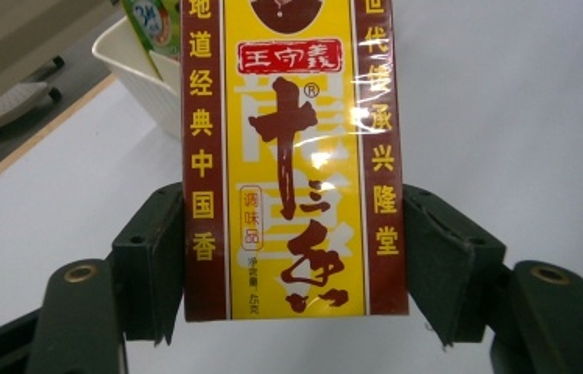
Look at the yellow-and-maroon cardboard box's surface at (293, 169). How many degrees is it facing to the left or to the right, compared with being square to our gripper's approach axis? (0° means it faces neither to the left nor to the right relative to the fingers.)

Left by 1 degree.

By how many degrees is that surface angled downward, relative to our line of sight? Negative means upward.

-5

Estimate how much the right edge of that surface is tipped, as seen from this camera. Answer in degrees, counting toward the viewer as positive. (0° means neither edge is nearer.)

-6

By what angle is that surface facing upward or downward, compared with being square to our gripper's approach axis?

Up by 20 degrees.

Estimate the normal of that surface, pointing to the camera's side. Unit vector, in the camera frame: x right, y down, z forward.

[0.10, -0.04, -0.99]

